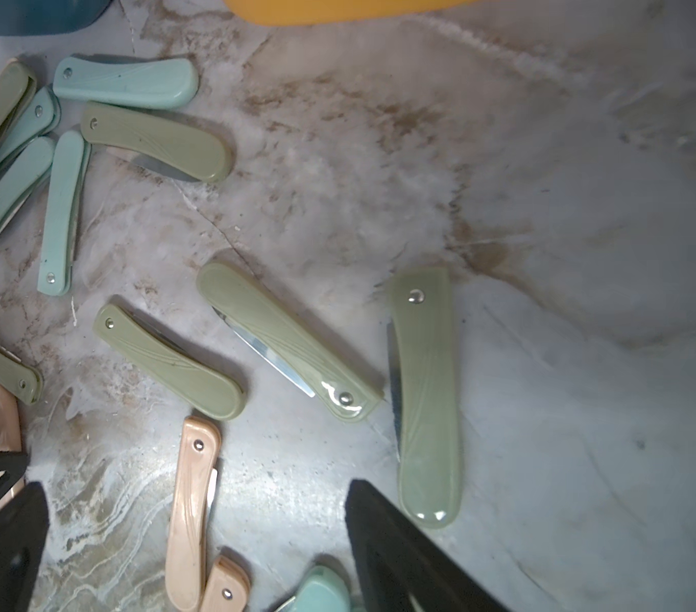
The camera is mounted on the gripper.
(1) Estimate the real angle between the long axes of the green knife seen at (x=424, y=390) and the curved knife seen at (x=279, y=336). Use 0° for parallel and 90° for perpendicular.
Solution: 47 deg
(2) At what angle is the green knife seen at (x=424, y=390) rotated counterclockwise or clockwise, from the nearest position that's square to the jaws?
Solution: CCW by 4 deg
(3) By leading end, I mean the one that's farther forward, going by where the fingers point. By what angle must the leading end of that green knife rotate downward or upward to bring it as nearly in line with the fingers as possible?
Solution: Turn it down by 63 deg
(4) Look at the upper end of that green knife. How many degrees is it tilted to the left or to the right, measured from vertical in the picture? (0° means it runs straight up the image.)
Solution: Left by 3 deg
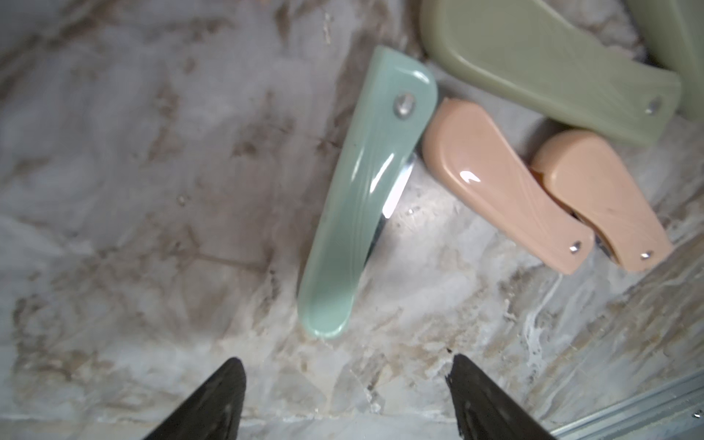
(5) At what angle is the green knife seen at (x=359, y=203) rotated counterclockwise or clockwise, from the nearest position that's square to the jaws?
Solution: CW by 20 deg
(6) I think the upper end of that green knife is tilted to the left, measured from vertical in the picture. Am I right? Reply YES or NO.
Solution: NO
